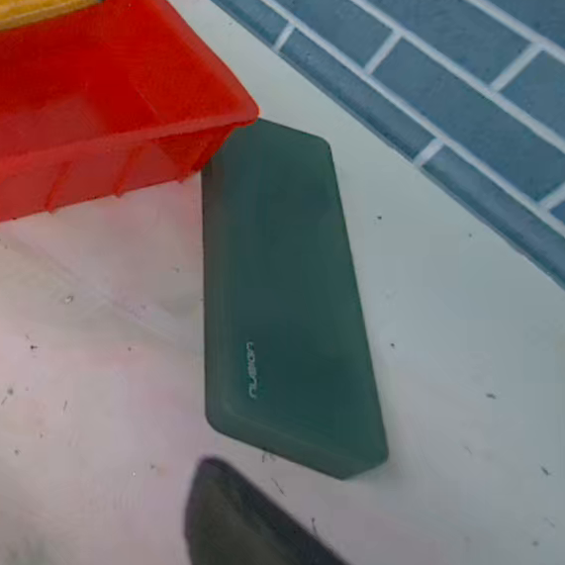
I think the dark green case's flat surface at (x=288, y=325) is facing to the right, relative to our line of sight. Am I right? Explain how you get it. Normal (right, down, forward): (0.48, -0.54, -0.69)
Result: yes
